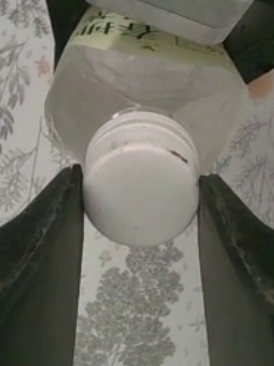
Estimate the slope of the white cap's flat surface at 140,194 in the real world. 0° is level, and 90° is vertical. 34°
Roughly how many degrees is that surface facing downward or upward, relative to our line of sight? Downward by 28°
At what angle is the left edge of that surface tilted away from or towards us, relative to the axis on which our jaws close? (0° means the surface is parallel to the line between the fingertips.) Towards us by 2°
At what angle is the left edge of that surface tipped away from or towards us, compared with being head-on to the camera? Towards us by 1°
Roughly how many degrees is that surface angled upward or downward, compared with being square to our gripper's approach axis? Upward by 30°
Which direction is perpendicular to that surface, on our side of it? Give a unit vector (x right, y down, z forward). (0.02, 0.45, -0.89)
